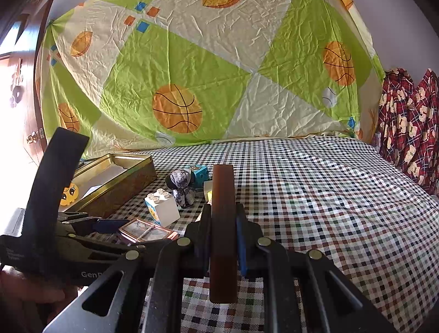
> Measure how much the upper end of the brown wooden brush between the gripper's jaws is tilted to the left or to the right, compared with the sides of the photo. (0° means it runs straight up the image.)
1 degree right
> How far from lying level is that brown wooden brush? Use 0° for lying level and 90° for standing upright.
29 degrees
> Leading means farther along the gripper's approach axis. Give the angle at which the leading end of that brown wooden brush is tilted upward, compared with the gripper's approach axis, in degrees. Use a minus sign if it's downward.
38
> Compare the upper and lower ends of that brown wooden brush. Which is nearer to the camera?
lower
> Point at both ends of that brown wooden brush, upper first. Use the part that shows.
x=224, y=164 and x=222, y=303
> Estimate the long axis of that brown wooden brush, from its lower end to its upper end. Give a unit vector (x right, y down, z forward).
(0.02, -0.80, 0.60)
